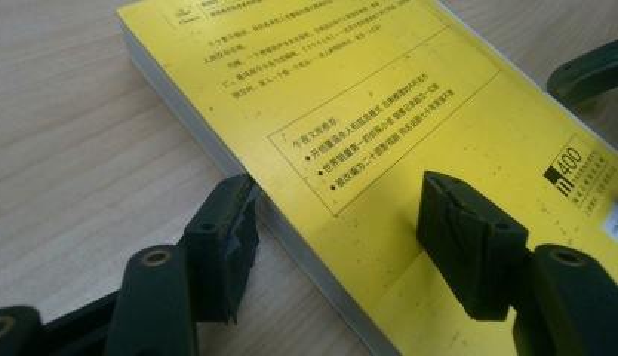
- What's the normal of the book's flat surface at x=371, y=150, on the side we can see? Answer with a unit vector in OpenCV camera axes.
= (0.25, -0.42, -0.88)
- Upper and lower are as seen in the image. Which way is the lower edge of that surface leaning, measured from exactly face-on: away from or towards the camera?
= Towards.
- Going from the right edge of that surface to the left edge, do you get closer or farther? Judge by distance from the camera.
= Closer.
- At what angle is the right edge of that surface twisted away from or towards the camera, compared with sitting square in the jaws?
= Away by 14 deg.
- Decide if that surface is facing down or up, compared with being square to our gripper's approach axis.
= Up.
